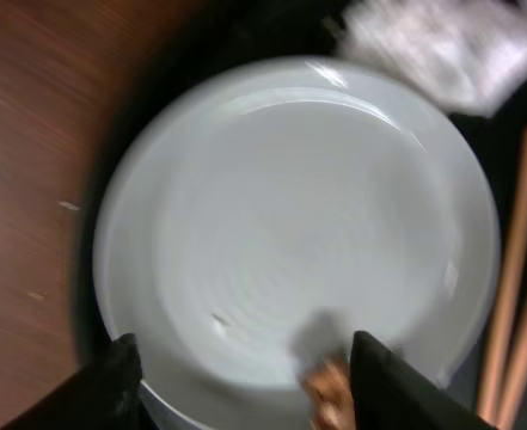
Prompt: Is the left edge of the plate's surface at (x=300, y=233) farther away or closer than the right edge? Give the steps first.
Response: Normal (right, down, forward): (0.14, 0.24, -0.96)
Result: closer

